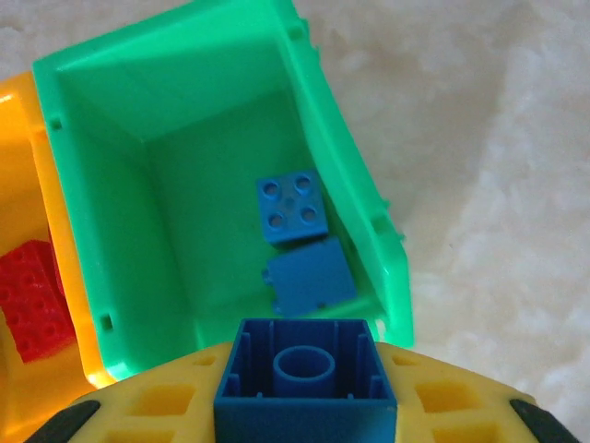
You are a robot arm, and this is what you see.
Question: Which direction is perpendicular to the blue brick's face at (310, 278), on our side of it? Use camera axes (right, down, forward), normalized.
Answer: [-0.09, -0.14, -0.99]

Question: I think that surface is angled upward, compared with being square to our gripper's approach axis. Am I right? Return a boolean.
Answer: True

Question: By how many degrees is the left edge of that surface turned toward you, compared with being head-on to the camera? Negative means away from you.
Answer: -3

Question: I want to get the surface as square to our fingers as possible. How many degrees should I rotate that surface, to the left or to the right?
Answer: Turn it 6° right

